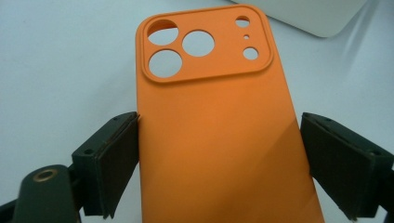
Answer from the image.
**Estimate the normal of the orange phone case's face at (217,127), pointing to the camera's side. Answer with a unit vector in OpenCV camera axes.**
[-0.01, -0.29, -0.96]

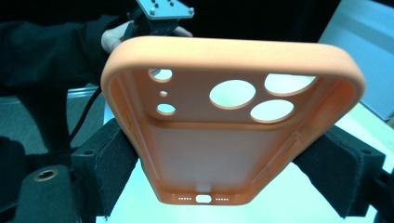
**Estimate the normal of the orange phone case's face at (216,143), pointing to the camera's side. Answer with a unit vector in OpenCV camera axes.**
[-0.02, 0.77, -0.64]

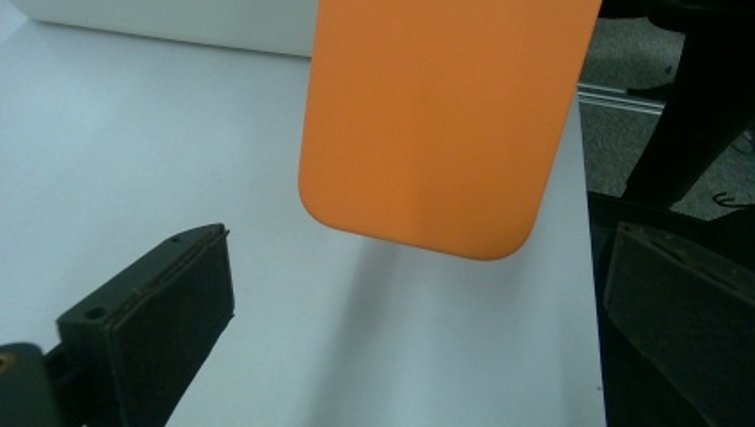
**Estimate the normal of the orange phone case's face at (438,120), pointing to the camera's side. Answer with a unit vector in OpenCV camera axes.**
[-0.18, 0.26, -0.95]

